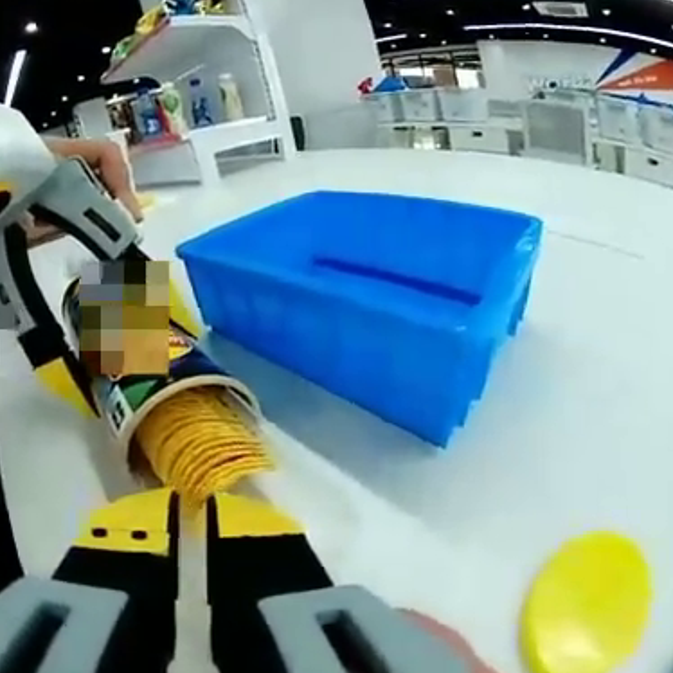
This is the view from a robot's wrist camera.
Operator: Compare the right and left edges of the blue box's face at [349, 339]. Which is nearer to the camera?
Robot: right
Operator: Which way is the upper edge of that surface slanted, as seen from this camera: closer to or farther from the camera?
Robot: closer
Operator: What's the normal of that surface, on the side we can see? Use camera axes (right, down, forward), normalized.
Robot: [-0.61, 0.54, -0.58]
